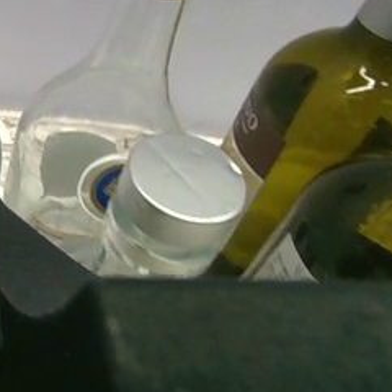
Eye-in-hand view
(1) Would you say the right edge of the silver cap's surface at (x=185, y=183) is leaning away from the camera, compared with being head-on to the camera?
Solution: Yes
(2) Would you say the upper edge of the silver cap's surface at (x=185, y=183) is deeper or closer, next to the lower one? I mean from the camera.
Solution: Deeper
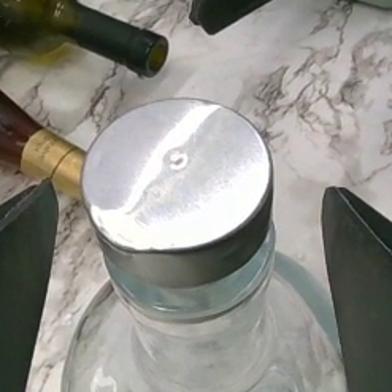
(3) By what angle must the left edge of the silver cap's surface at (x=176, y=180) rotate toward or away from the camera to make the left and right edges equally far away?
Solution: Turn it 6 degrees toward the camera
